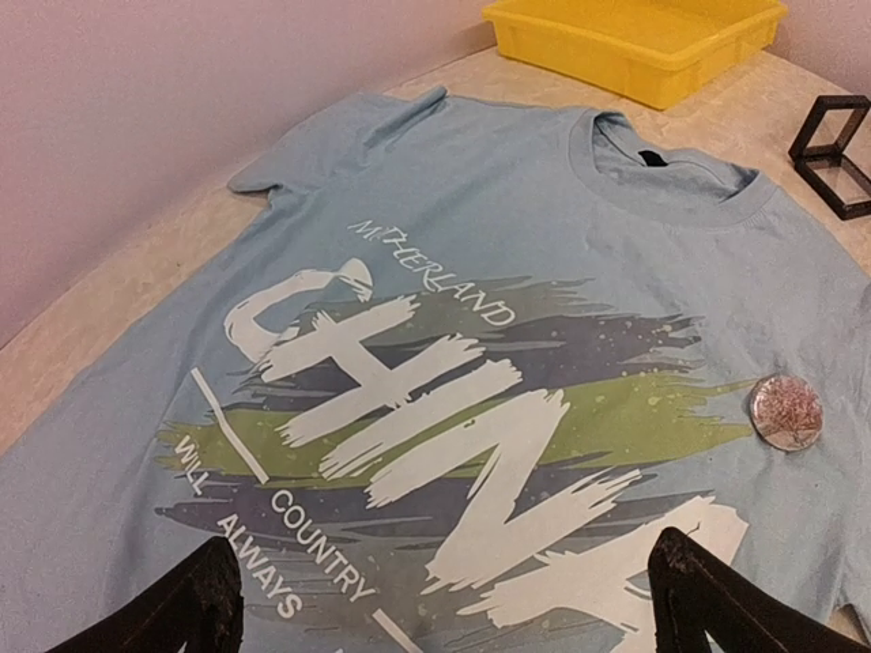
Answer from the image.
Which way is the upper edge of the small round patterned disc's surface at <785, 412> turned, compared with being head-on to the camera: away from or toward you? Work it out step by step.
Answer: Normal (right, down, forward): (-0.25, -0.56, -0.79)
Result: Away from me.
